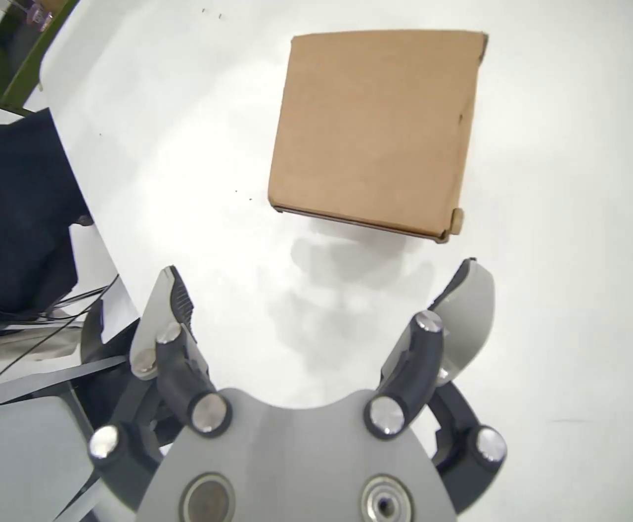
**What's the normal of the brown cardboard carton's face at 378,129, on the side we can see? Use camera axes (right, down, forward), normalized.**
x=-0.26, y=0.10, z=-0.96

